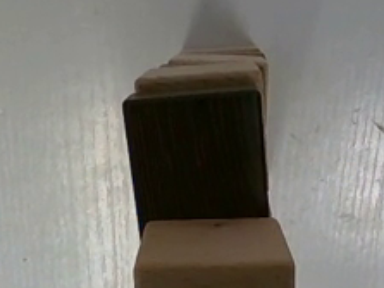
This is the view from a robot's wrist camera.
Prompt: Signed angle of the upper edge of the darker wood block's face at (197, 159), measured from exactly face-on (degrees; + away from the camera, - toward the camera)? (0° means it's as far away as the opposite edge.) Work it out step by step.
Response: Normal (right, down, forward): x=-0.07, y=0.15, z=-0.99
Result: -10

